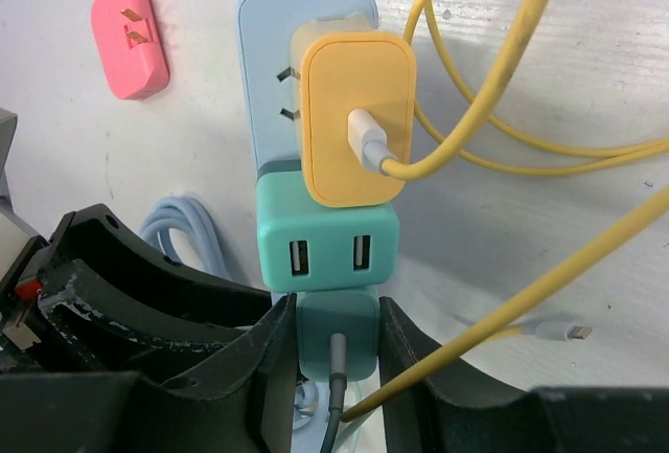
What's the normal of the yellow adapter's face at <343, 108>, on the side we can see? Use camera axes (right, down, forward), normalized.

x=0.01, y=0.46, z=-0.89

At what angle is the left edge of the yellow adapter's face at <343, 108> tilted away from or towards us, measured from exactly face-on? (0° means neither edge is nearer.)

towards us by 2°

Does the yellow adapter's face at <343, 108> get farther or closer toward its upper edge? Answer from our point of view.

closer

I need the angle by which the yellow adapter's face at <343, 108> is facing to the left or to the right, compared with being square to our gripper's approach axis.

to the right by 2°

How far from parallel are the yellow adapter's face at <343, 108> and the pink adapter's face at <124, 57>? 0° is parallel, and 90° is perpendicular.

36°

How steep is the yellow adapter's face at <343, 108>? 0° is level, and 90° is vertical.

39°

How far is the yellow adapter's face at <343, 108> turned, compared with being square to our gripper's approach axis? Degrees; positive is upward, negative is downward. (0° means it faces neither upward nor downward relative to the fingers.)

19

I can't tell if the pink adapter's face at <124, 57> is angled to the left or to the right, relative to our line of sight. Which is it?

to the left

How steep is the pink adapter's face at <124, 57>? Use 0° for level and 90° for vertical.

3°

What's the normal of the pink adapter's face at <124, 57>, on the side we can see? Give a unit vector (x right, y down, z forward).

x=-0.55, y=0.25, z=-0.80

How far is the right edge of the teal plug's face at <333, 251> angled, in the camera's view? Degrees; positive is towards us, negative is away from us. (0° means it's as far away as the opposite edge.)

-4

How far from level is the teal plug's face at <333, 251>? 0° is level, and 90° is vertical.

40°

